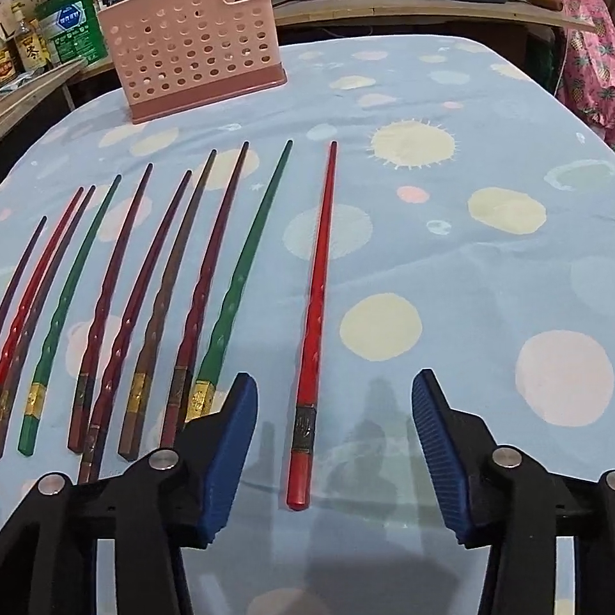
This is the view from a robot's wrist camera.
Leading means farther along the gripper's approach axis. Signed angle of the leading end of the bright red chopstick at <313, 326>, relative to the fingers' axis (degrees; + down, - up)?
-34

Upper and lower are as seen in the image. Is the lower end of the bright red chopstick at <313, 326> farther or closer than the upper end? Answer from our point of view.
closer

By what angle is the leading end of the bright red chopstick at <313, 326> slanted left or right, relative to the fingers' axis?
right by 3 degrees

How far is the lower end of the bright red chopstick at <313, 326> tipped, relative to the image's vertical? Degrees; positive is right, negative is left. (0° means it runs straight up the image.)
-6

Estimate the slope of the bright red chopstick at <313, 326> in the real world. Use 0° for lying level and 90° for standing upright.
1 degree

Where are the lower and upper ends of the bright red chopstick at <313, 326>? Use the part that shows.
<296, 510> and <333, 141>

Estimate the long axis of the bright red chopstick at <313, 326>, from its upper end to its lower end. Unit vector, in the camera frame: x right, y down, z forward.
x=-0.09, y=0.78, z=-0.61

